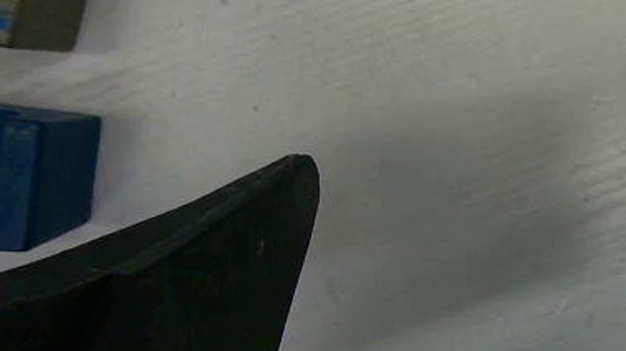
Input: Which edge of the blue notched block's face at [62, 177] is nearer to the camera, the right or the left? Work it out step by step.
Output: Normal (right, down, forward): x=0.98, y=0.10, z=-0.15
Result: the left edge
